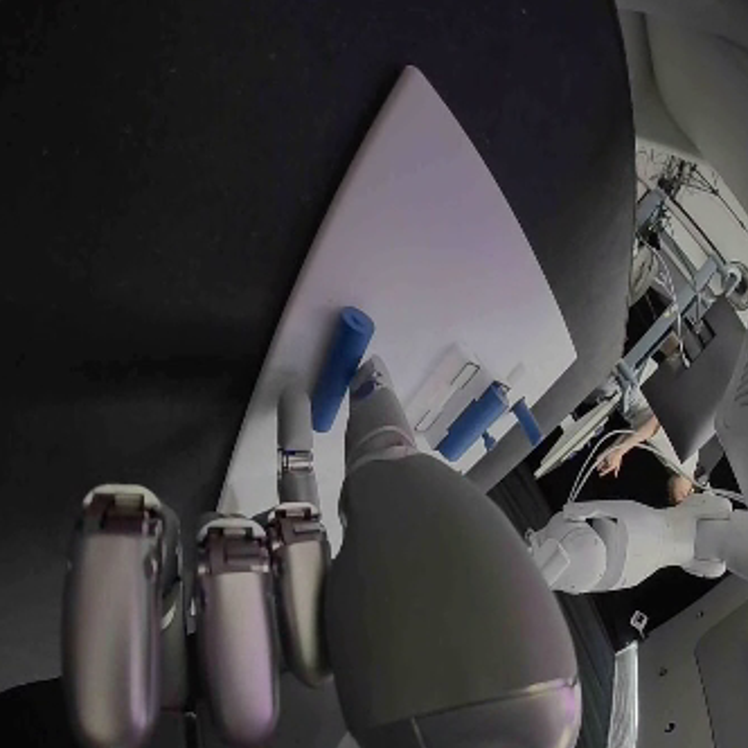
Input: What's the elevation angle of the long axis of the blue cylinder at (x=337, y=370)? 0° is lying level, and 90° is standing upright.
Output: 2°
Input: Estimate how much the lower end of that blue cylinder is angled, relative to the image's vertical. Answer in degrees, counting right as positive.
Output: -22
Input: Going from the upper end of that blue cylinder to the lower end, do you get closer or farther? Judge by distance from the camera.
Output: Farther
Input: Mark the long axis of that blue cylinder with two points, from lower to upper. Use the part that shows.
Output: (x=313, y=428) and (x=362, y=311)
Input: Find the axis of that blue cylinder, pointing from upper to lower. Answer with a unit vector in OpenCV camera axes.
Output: x=-0.44, y=0.69, z=0.57
